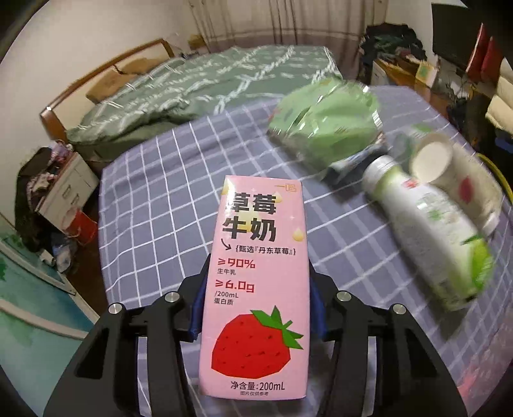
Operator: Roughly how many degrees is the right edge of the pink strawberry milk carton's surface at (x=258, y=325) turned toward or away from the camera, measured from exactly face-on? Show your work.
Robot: Normal (right, down, forward): (0.02, -0.64, -0.77)
Result: away by 2 degrees
